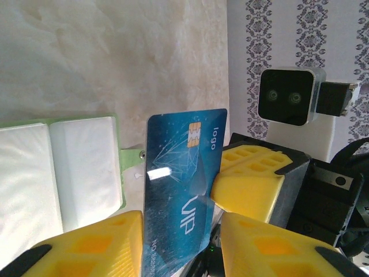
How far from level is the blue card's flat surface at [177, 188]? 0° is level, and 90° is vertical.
21 degrees
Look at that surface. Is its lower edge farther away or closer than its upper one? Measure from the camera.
farther away
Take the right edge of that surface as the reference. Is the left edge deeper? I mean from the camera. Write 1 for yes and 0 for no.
0
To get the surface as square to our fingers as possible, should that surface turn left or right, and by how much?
turn it 45 degrees left
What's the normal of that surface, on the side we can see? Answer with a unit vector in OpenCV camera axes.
x=0.72, y=0.24, z=-0.66
